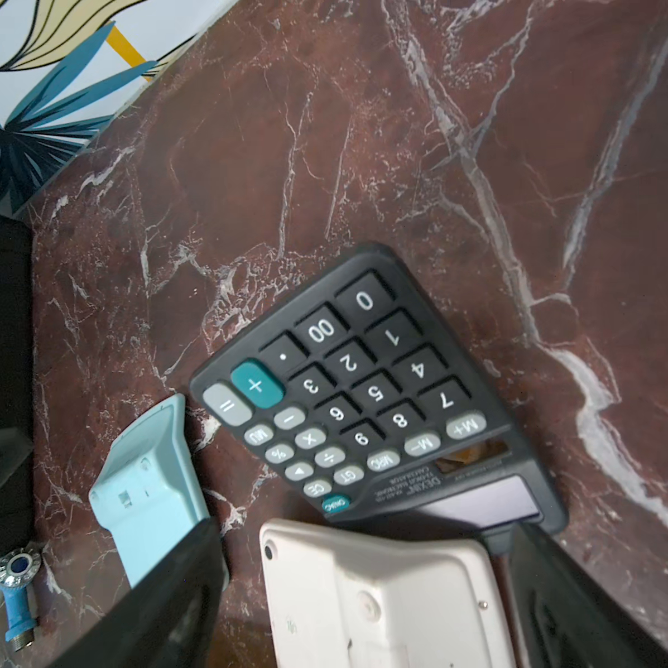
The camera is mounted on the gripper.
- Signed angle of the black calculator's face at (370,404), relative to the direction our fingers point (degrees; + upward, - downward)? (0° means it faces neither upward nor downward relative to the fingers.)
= -8
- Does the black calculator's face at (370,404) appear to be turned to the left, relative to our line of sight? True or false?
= True
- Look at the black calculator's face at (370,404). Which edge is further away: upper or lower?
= Lower
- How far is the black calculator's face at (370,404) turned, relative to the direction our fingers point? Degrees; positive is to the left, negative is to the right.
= 9
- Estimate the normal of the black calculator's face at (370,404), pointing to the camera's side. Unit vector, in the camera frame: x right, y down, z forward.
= (-0.23, 0.57, -0.79)
